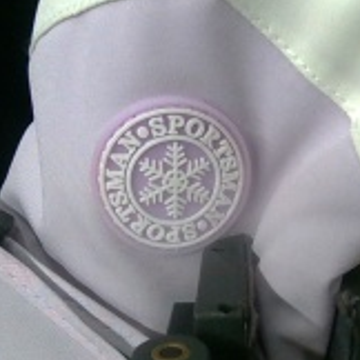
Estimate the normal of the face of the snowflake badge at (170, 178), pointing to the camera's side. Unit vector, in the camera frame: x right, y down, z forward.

x=-0.18, y=0.12, z=-0.98

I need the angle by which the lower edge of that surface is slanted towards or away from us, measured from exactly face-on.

7° away

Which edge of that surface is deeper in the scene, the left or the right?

left

